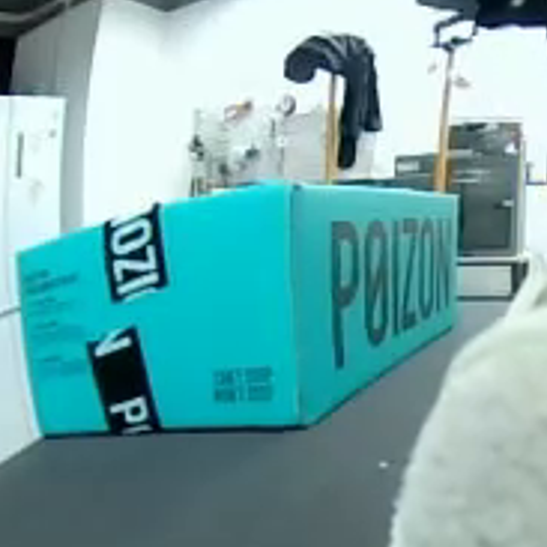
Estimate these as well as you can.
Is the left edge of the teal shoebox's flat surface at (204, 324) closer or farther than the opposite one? farther
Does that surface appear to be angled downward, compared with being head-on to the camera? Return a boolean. true
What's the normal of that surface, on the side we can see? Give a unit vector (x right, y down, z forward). (-0.48, 0.10, -0.87)
